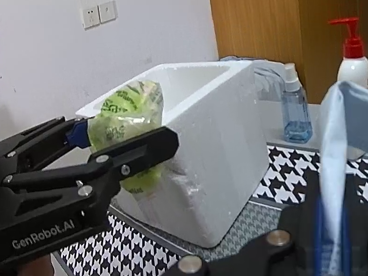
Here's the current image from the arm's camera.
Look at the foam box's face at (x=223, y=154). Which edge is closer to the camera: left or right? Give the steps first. Normal (right, down, forward): x=0.73, y=0.10, z=-0.67
Result: The left edge.
